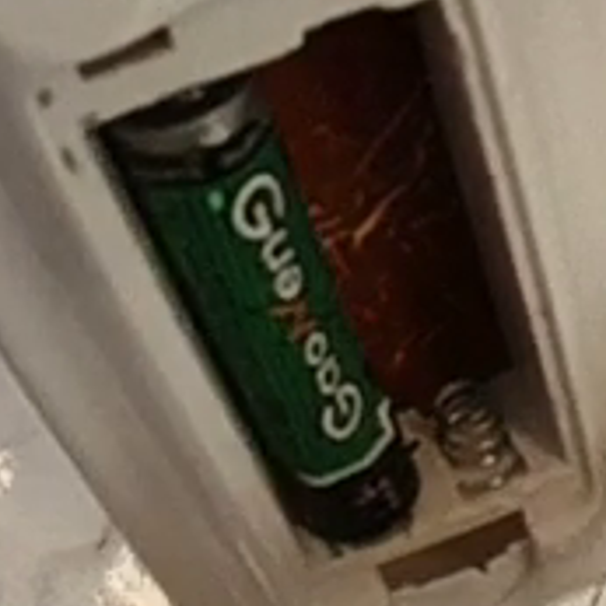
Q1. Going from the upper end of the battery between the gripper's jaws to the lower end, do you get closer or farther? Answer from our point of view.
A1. Farther

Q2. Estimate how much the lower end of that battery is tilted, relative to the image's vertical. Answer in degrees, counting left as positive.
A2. -24

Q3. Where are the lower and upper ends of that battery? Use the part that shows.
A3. (x=374, y=539) and (x=178, y=95)

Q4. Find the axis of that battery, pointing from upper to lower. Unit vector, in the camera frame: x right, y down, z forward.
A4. [0.29, 0.72, 0.63]

